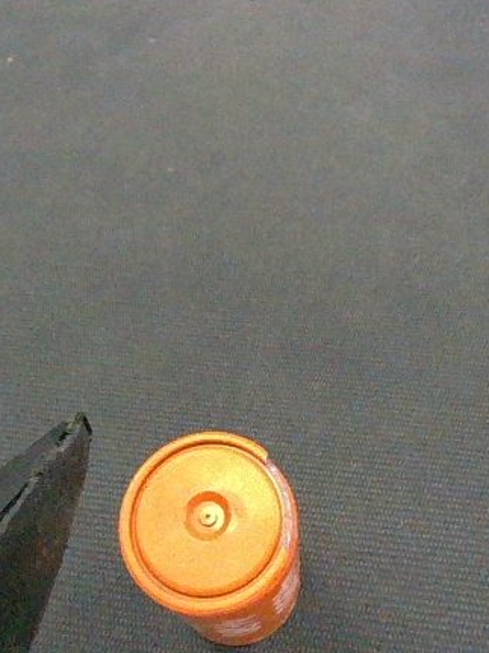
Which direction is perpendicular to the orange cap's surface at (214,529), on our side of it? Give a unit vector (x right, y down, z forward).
(-0.08, -0.52, -0.85)
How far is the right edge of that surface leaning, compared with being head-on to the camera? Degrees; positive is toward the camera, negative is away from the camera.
7
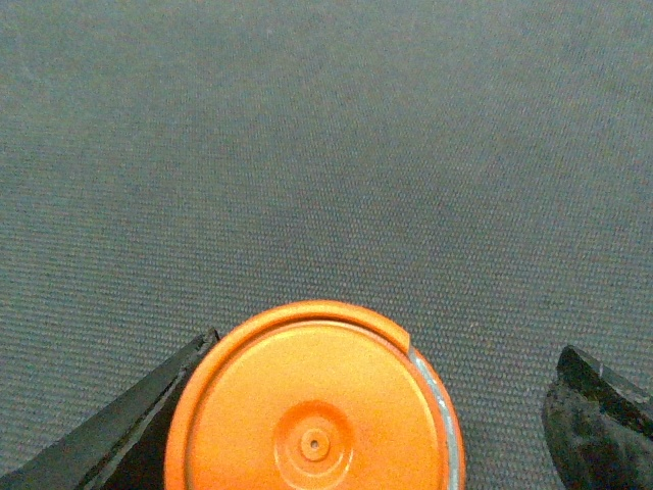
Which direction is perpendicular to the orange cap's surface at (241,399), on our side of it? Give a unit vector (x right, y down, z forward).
(-0.11, -0.35, -0.93)
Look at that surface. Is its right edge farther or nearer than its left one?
nearer
